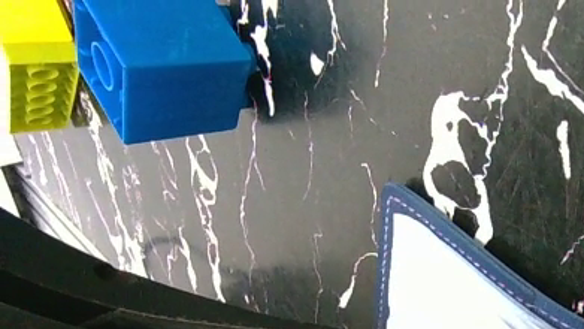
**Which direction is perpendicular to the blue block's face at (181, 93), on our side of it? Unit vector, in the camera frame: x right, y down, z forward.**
x=0.48, y=0.70, z=-0.52

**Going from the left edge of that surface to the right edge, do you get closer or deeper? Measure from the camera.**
deeper

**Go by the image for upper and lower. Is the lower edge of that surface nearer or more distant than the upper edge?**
more distant

